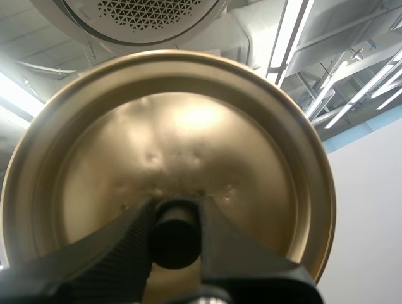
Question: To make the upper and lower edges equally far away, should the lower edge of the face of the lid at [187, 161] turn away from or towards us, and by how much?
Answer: Turn it towards us by 3°

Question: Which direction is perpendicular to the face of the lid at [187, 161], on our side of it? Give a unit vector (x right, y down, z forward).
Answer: [0.02, 0.02, -1.00]

